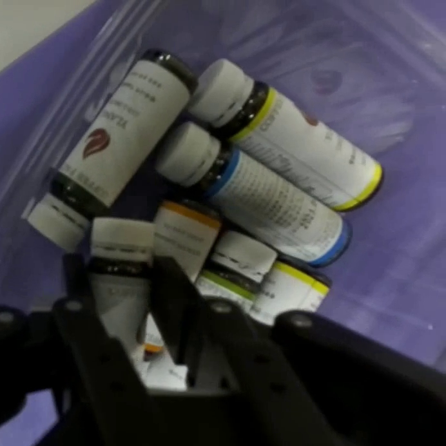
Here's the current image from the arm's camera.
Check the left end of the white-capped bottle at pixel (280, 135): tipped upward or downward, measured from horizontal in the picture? upward
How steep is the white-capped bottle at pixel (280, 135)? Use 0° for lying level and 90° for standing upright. 4 degrees
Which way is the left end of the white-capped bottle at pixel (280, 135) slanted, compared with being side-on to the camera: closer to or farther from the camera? closer to the camera
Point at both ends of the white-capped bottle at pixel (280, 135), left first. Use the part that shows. (198, 78) and (371, 197)
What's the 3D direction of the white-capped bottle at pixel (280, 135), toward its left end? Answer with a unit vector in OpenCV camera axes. (-0.75, -0.54, -0.38)
